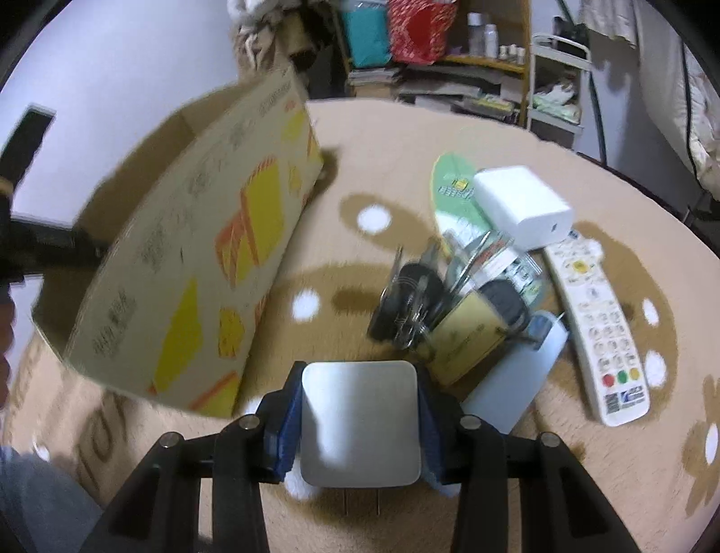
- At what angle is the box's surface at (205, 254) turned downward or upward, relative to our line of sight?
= downward by 1°
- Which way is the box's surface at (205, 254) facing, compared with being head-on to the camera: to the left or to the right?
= to the right
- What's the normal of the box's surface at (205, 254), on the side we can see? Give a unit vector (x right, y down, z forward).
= (0.97, 0.07, -0.22)
